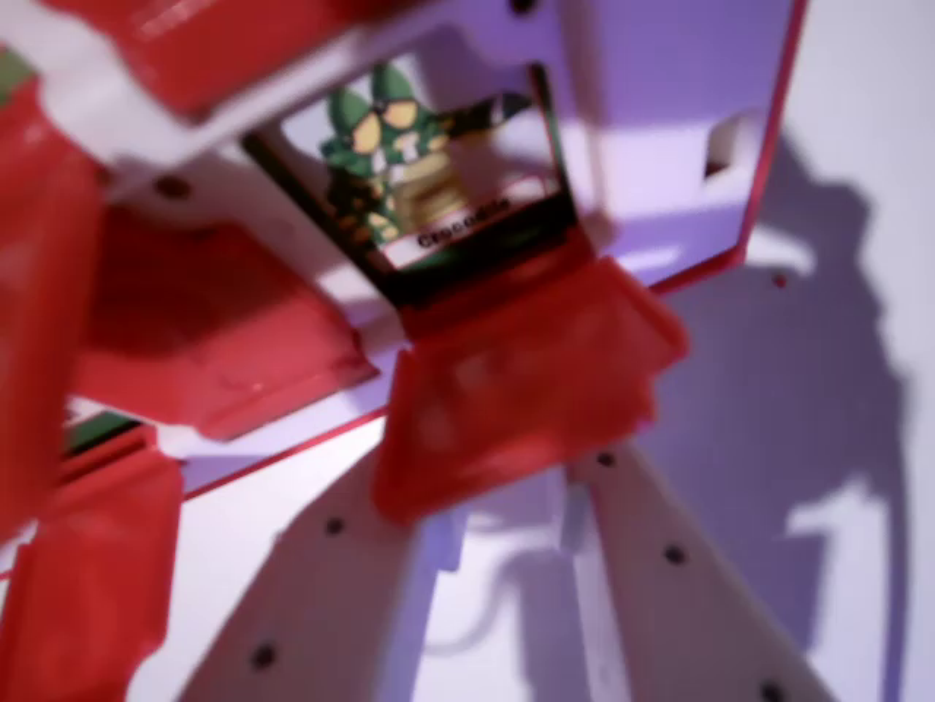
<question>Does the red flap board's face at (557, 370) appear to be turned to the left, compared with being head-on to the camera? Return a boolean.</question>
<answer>True</answer>
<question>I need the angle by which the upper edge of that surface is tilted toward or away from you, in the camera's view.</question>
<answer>Away by 41°.</answer>
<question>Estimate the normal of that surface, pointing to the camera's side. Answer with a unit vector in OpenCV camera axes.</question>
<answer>[-0.27, -0.67, -0.69]</answer>
